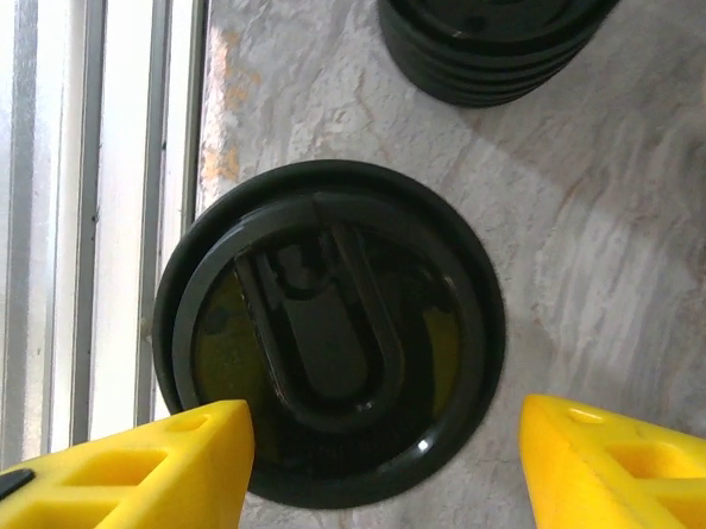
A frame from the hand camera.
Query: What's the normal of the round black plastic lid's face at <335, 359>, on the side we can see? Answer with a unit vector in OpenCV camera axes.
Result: (0.03, 0.06, -1.00)
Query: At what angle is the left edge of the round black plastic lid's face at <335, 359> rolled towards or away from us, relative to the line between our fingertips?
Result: 6° towards
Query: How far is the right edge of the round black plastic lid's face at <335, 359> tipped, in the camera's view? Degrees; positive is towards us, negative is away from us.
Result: 0
